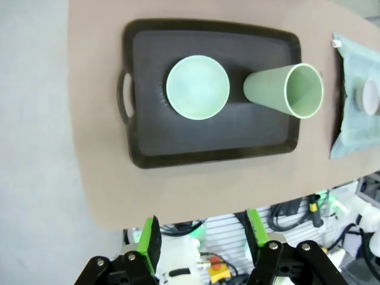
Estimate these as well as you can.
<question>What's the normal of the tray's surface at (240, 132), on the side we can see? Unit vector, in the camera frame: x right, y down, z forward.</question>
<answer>(0.21, 0.25, -0.94)</answer>
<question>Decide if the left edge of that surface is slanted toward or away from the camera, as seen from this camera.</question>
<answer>toward</answer>
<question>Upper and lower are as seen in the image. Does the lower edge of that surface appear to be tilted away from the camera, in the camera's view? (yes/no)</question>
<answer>yes</answer>
